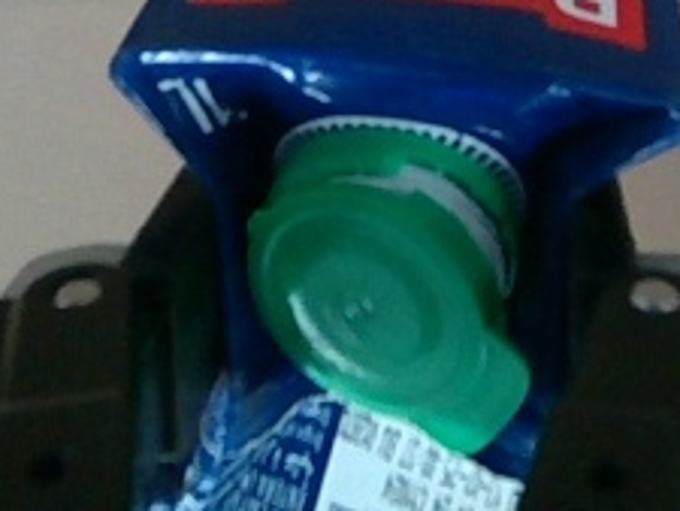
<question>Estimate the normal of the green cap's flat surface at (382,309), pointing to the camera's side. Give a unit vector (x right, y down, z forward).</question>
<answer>x=-0.31, y=0.56, z=-0.77</answer>
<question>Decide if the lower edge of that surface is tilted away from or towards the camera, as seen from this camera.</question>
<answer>away from the camera</answer>
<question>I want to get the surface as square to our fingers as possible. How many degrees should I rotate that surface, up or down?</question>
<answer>turn it 9 degrees up</answer>
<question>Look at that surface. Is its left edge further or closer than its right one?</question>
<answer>further</answer>
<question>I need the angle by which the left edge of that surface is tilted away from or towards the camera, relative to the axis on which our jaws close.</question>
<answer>12 degrees away from the camera</answer>
